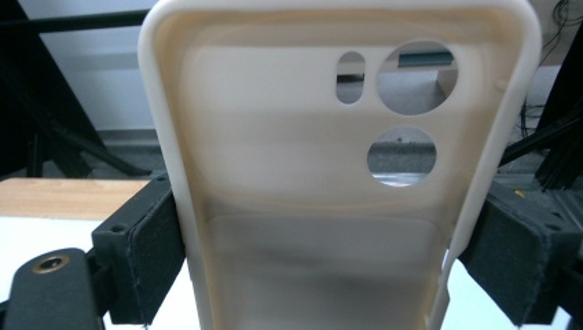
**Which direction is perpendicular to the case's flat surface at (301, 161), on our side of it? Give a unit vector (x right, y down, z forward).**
x=-0.03, y=0.43, z=-0.90

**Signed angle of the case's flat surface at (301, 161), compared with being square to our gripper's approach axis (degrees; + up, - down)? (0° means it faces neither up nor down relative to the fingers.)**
-8

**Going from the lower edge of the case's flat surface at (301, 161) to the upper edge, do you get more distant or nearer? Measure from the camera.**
nearer

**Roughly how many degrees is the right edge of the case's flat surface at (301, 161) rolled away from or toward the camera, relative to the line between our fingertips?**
toward the camera by 2°

